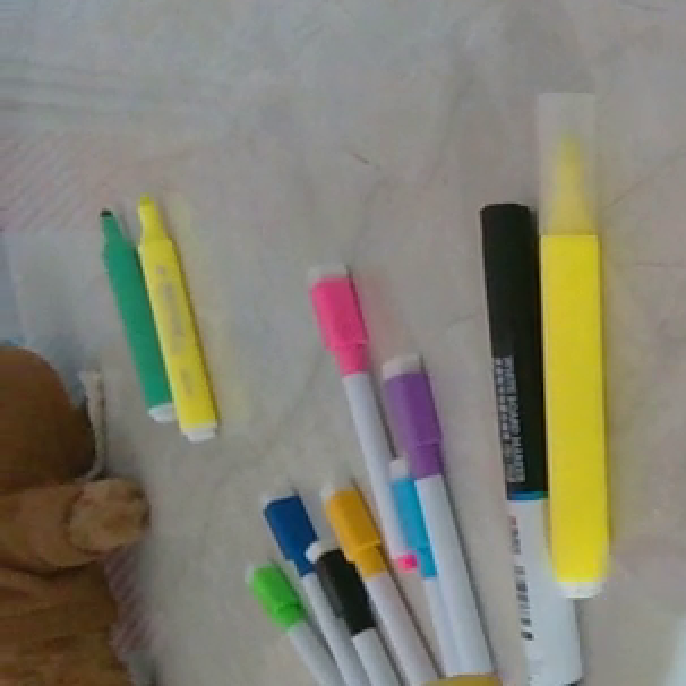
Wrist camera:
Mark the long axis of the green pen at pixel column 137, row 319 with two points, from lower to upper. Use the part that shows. column 164, row 423 and column 108, row 211
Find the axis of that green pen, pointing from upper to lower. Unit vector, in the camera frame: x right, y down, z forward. (0.25, 0.89, -0.37)
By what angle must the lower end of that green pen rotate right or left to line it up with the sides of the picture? Turn it left by 15°
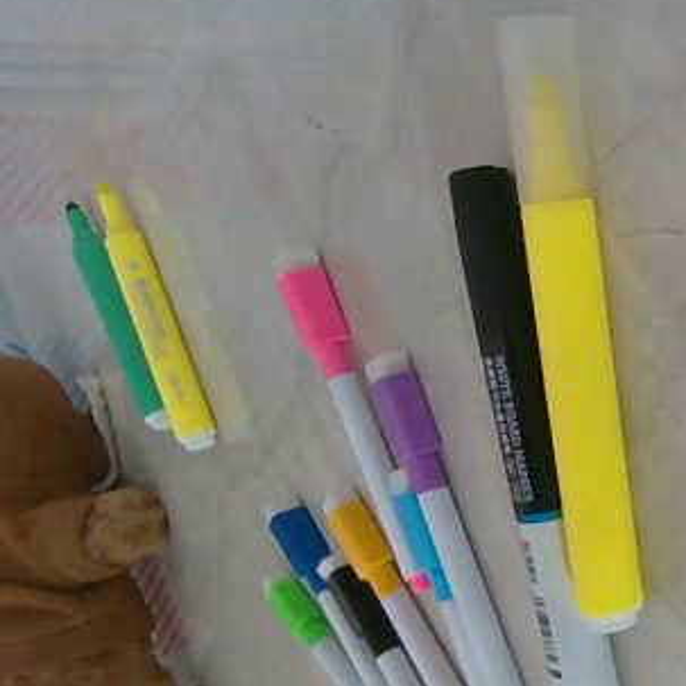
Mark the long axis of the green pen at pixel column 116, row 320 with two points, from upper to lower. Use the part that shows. column 68, row 202 and column 161, row 430
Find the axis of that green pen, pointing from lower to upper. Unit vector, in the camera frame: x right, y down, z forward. (-0.35, -0.86, 0.37)
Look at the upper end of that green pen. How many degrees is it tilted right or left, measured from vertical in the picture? Left by 22°
